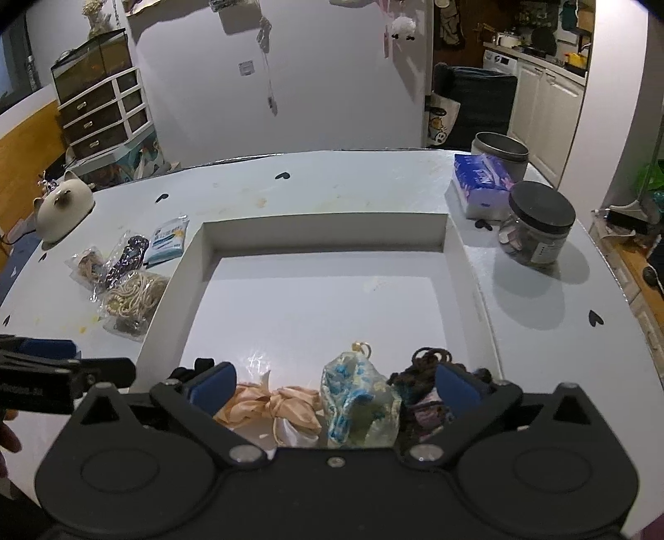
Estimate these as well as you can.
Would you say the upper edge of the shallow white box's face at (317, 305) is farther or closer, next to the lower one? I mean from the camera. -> farther
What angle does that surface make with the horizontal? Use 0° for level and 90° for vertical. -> 0 deg
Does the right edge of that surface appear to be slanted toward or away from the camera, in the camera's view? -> toward
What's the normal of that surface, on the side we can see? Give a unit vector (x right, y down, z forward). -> [-0.08, -0.68, -0.72]
